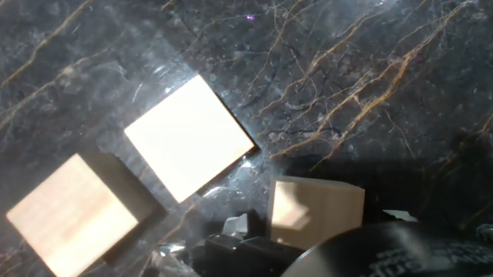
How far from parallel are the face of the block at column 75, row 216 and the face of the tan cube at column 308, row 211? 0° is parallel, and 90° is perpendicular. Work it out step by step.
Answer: Normal (right, down, forward): (0.03, -0.03, -1.00)
Other normal: (-0.04, -0.02, -1.00)
Result: 4 degrees
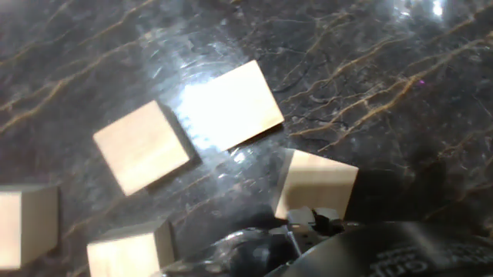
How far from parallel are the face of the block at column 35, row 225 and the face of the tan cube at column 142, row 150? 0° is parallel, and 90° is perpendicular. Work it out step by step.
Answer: Normal (right, down, forward): (0.98, -0.03, -0.20)
Other normal: (0.04, -0.06, -1.00)
Result: 76 degrees
